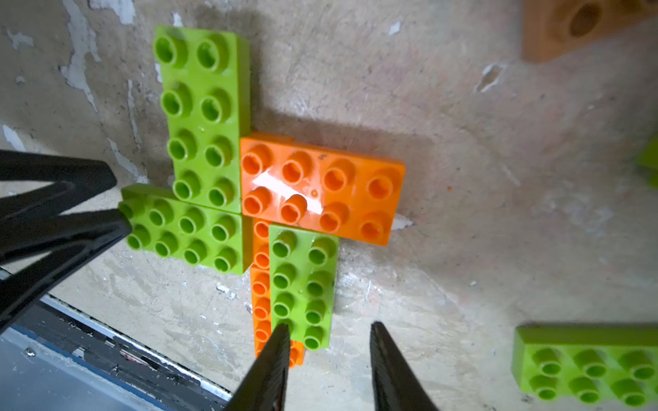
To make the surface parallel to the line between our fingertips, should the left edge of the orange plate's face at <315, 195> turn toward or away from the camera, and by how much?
turn it toward the camera by 11 deg
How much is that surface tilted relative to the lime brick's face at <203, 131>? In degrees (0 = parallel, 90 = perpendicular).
2 deg
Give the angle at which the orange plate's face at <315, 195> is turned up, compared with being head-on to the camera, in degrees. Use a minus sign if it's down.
-19
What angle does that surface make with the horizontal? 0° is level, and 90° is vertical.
1 deg
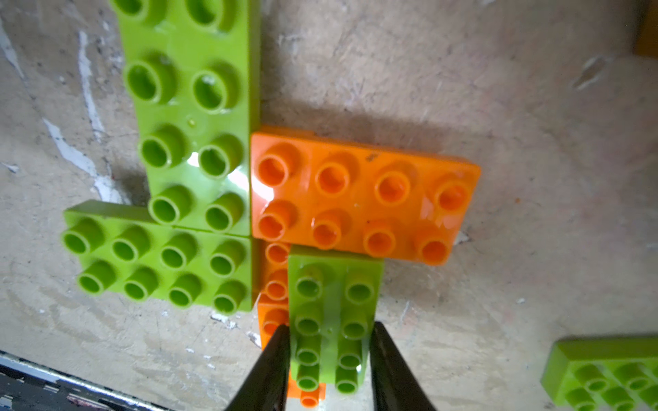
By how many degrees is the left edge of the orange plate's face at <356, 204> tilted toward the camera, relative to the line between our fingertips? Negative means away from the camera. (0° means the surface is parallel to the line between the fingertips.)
-4
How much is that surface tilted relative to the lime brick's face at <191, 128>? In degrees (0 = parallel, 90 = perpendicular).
1 deg
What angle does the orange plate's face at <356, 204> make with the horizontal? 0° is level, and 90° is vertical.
2 deg
